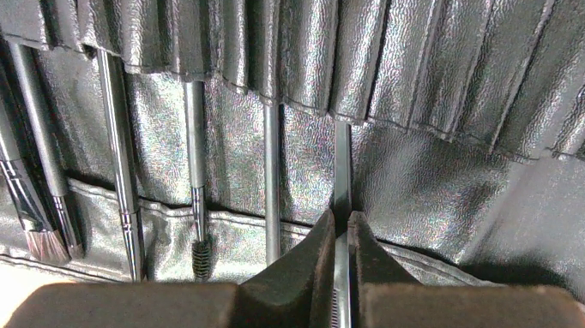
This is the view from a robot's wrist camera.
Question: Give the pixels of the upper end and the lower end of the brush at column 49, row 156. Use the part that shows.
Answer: column 17, row 43 and column 77, row 259

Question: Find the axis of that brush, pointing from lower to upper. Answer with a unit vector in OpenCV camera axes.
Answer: x=0.10, y=-0.85, z=-0.52

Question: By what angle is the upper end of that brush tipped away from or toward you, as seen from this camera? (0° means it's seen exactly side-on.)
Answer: toward me by 31°

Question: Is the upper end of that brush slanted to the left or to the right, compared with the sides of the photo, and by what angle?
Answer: to the left by 15°

